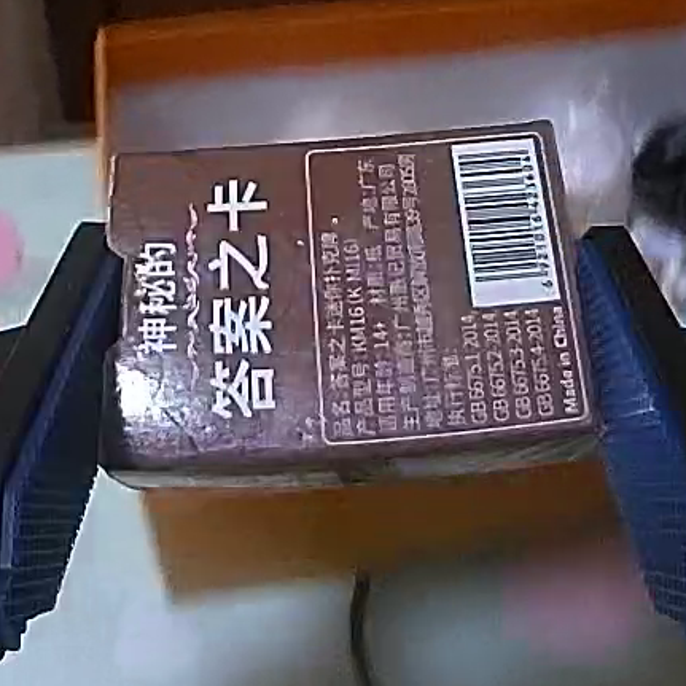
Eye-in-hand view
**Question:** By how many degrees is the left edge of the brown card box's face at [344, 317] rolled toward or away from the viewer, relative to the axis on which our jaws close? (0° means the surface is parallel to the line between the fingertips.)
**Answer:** 2 degrees away from the viewer

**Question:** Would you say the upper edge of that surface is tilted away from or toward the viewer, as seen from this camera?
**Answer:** Away from the viewer

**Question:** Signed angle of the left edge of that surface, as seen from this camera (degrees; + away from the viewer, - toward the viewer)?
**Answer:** 1

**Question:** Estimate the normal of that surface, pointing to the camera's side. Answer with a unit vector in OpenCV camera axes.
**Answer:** x=-0.02, y=-0.25, z=-0.97

